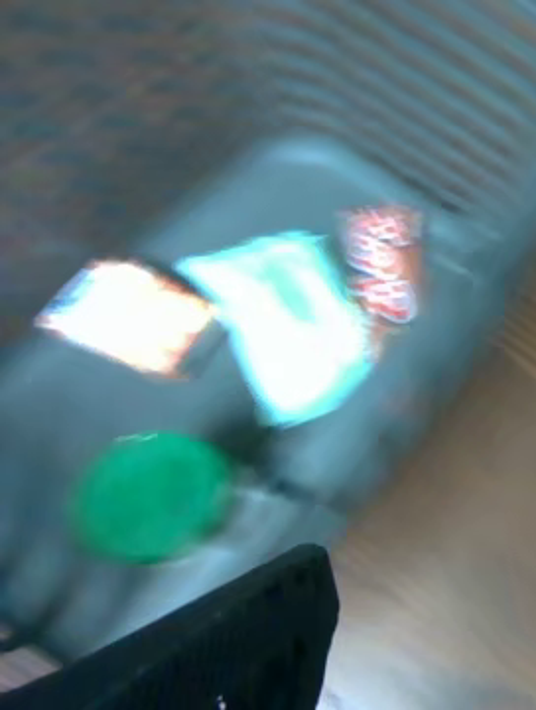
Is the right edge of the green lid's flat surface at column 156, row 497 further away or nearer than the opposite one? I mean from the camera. Nearer
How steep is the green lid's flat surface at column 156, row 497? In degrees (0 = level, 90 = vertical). 1°
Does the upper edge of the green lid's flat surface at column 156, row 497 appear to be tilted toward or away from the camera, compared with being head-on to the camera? Away from the camera
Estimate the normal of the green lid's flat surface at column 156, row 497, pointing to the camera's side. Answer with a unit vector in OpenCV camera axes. (-0.26, -0.38, -0.89)
